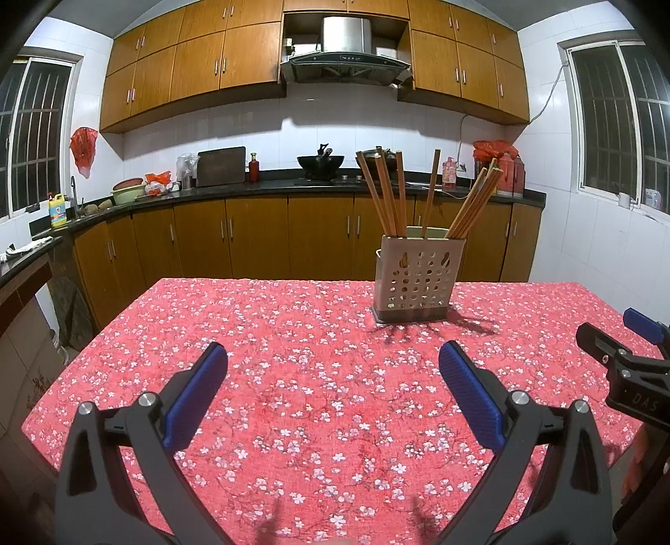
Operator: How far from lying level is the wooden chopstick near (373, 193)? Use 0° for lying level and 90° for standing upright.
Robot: 65°
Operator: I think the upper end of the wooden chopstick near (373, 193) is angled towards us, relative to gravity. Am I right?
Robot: Yes
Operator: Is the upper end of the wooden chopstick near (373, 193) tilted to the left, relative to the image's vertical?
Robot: Yes
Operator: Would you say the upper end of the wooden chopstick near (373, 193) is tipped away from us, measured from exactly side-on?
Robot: No
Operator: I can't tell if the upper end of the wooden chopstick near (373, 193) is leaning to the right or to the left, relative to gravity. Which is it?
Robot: To the left
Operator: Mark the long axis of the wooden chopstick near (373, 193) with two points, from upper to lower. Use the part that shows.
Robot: (358, 151) and (388, 235)
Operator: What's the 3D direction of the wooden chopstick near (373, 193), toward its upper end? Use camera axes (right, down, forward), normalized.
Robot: x=-0.37, y=-0.78, z=-0.50
